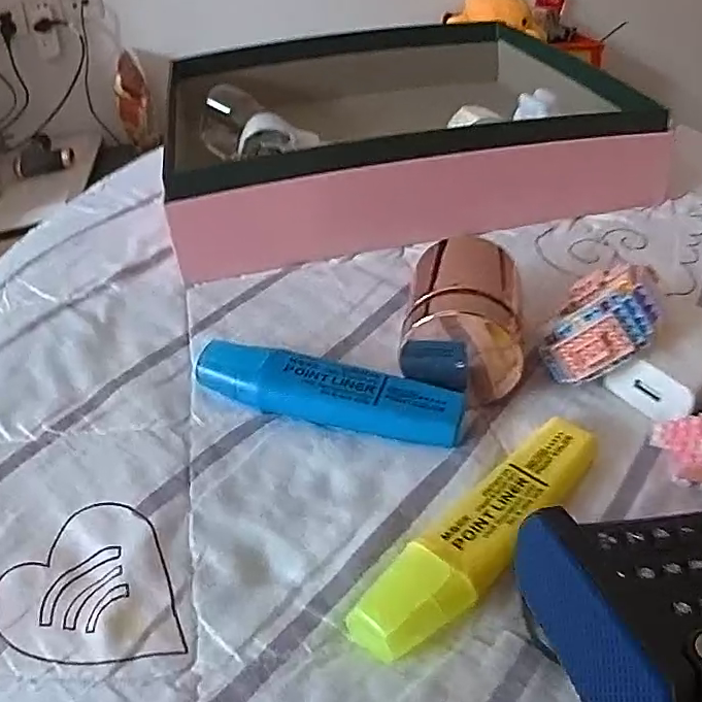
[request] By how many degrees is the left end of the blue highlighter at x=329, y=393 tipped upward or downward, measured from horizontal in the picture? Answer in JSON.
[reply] {"direction": "up", "degrees": 13}
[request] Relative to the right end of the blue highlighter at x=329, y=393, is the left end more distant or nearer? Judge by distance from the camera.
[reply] more distant
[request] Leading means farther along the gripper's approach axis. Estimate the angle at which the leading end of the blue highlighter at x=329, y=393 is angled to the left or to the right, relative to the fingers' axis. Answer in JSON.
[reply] {"direction": "left", "degrees": 62}
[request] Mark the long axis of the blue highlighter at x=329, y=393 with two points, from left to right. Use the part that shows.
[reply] x=196, y=360 and x=463, y=425
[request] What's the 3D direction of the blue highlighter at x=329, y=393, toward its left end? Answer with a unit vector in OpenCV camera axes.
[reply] [-0.94, -0.20, 0.26]
